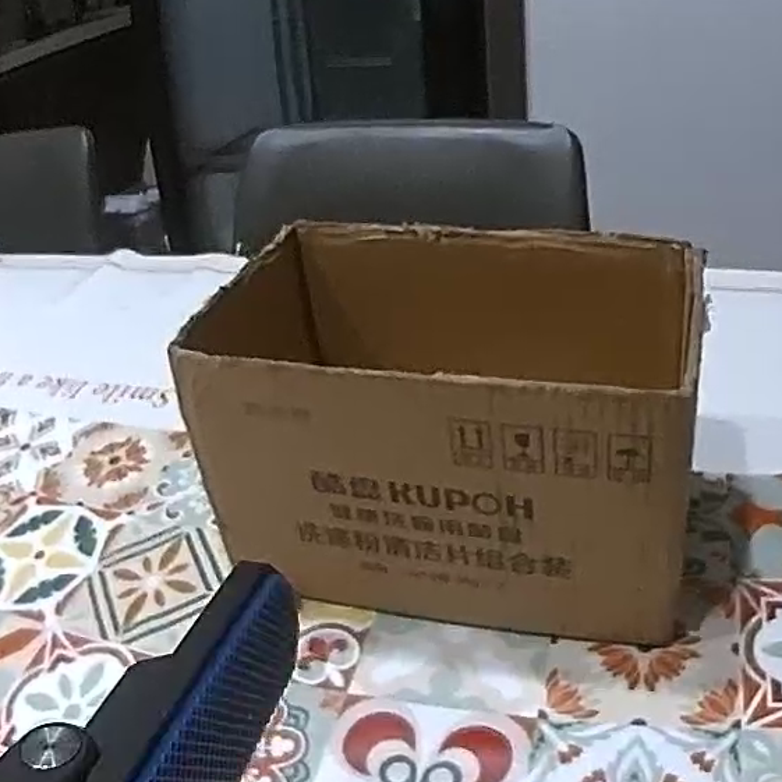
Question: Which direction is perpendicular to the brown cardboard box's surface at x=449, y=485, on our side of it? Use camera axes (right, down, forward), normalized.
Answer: [-0.33, 0.56, -0.76]

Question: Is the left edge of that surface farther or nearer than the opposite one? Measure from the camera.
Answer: farther

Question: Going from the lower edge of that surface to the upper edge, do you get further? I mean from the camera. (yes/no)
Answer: no

